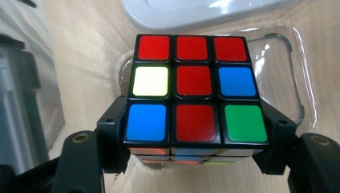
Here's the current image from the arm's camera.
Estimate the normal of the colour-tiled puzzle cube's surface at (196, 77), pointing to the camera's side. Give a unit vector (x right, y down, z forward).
x=-0.02, y=-0.45, z=-0.89

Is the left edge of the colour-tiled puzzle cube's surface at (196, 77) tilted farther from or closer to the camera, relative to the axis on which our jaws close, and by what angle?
Farther by 1 degree

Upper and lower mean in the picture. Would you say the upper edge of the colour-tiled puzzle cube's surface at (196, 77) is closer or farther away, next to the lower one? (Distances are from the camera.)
Farther away

